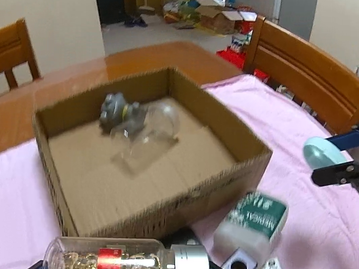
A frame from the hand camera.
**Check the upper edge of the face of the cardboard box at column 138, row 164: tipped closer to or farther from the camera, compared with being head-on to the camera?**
farther from the camera

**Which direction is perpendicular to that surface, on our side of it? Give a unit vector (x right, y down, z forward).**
(0.06, -0.75, -0.66)

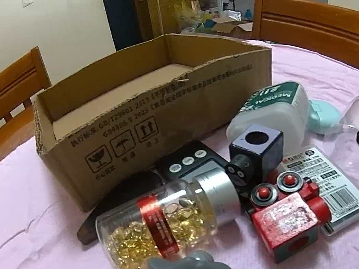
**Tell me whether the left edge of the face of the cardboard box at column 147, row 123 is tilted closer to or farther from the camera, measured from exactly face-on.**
closer to the camera

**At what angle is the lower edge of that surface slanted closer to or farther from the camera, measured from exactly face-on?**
21° farther from the camera

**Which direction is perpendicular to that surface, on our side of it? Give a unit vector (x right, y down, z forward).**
(0.54, 0.37, -0.75)

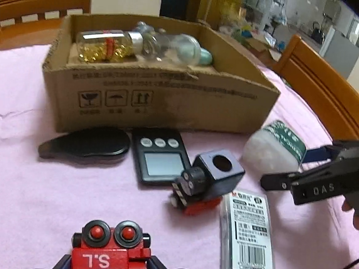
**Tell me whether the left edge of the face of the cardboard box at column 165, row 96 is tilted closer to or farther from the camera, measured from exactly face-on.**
closer to the camera

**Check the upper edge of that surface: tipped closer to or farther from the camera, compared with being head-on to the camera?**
closer to the camera

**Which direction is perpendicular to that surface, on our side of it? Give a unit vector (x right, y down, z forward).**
(0.27, 0.69, -0.68)

